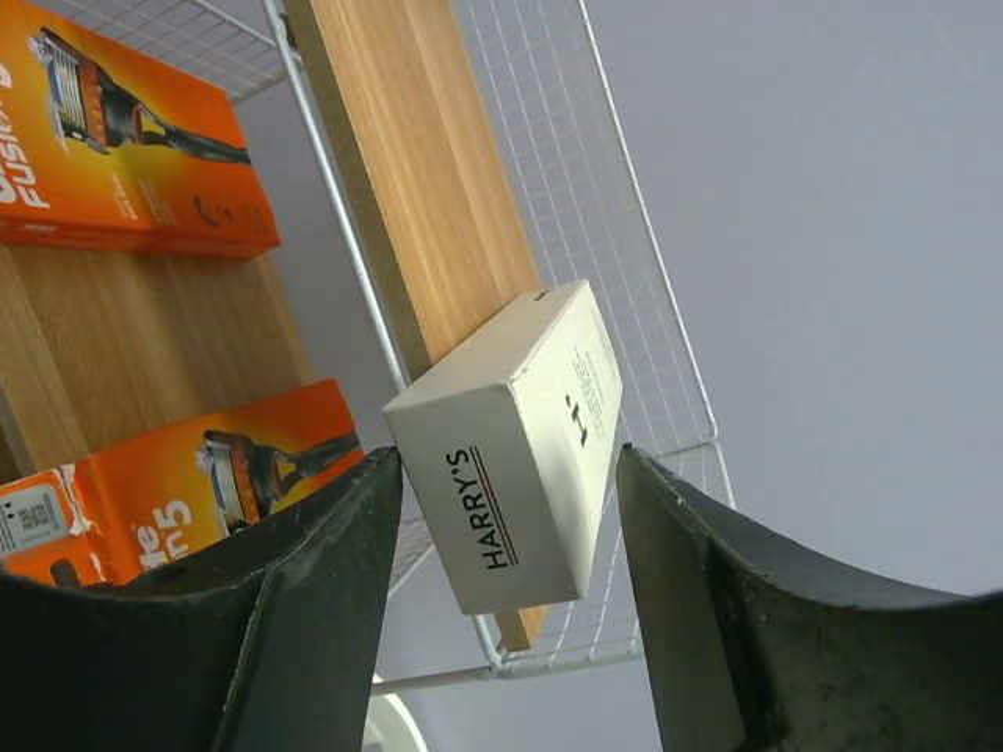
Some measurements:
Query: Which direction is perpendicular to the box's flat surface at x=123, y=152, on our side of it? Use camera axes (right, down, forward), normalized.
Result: x=0.90, y=-0.31, z=-0.31
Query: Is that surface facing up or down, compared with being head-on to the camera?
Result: Up
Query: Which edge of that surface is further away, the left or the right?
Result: Right
